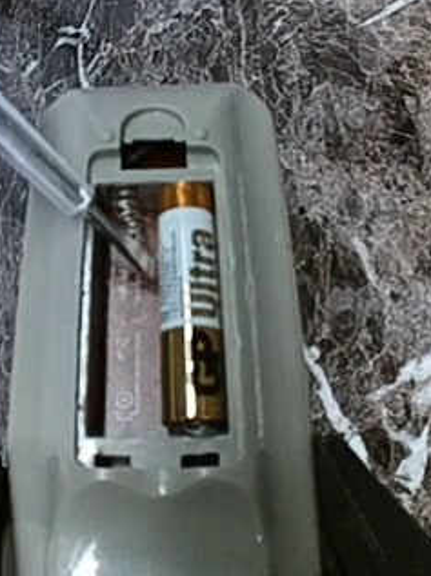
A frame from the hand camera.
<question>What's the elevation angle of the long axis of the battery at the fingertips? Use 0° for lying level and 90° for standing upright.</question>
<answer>7 deg</answer>
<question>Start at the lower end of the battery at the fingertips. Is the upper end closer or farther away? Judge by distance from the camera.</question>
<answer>farther away</answer>
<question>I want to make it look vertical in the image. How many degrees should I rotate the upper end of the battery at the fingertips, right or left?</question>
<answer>turn it right by 2 deg</answer>
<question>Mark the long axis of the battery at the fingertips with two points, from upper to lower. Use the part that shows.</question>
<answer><184, 182> and <195, 436></answer>
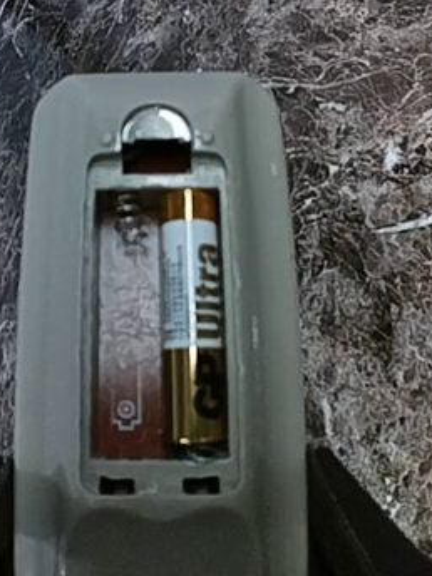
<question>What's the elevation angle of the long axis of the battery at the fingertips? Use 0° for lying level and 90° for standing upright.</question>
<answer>9 deg</answer>
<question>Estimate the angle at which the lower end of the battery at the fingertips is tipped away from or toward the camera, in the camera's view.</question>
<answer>toward by 7 deg</answer>
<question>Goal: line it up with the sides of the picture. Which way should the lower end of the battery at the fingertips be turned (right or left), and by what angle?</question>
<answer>turn it left by 2 deg</answer>
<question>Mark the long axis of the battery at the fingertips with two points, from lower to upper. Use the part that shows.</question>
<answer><197, 448> and <189, 190></answer>
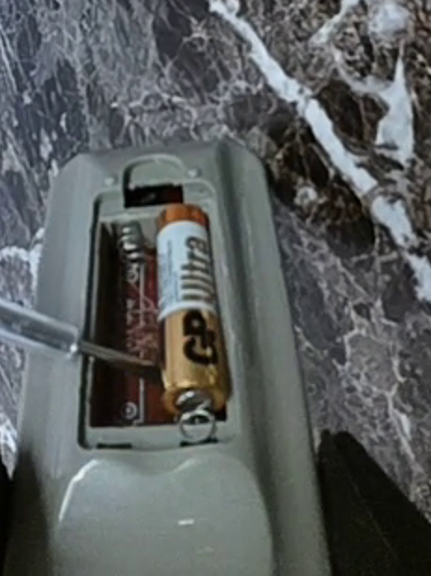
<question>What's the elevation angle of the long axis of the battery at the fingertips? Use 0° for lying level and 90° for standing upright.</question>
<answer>32 deg</answer>
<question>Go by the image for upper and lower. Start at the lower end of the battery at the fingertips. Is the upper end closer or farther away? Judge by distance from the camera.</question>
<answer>farther away</answer>
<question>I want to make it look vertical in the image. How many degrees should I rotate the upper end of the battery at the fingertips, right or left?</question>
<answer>turn it right by 5 deg</answer>
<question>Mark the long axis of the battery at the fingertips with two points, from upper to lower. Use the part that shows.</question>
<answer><179, 203> and <199, 418></answer>
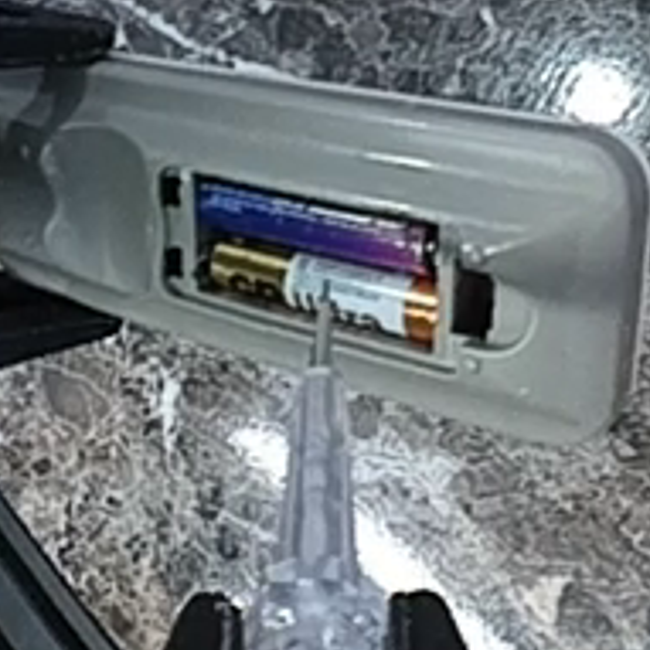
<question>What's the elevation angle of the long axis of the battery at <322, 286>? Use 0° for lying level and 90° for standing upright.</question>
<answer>3 deg</answer>
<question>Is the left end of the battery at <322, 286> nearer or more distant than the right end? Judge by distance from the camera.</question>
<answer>more distant</answer>
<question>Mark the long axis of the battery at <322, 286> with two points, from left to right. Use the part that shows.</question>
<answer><206, 259> and <440, 311></answer>
